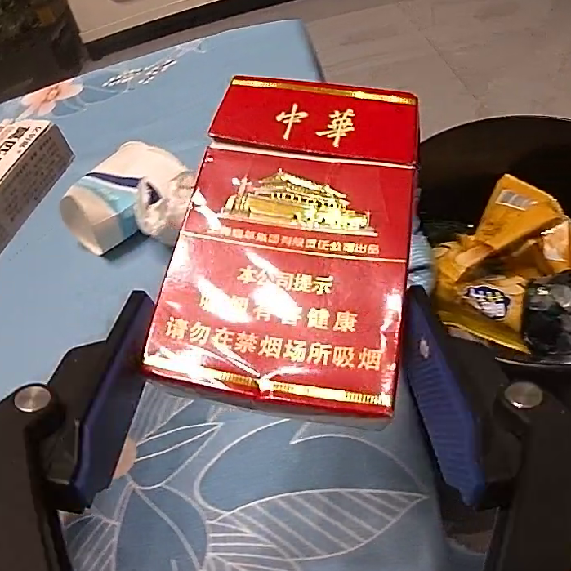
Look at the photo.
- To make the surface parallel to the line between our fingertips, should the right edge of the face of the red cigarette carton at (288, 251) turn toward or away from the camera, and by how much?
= turn it away from the camera by 6 degrees
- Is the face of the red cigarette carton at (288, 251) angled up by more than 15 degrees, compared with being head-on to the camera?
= yes
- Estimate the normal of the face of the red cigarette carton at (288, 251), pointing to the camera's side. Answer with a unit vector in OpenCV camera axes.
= x=-0.09, y=-0.40, z=-0.91
